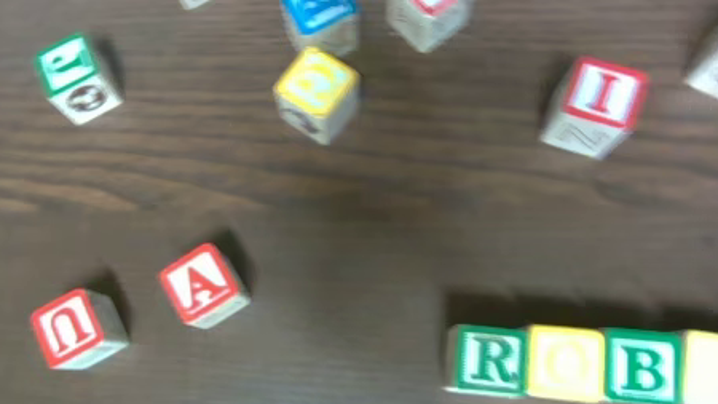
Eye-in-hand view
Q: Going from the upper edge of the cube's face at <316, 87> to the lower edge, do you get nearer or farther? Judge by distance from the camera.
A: Nearer
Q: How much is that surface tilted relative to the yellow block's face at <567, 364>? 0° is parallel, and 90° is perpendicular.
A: 4 deg
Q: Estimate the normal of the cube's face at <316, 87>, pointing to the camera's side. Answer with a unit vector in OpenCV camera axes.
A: (0.02, -0.27, -0.96)
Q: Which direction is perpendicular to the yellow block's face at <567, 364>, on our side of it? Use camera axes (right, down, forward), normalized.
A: (0.00, -0.34, -0.94)
